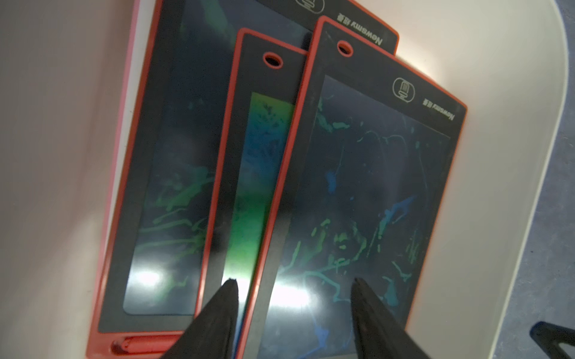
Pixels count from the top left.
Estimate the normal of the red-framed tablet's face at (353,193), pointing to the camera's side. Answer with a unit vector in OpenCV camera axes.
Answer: (0.31, 0.13, -0.94)
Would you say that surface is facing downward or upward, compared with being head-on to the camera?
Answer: down
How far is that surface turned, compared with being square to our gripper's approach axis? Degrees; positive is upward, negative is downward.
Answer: 19
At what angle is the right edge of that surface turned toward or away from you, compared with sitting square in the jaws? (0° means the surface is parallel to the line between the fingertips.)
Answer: 18° away
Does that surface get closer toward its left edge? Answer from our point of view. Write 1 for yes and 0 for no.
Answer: 1
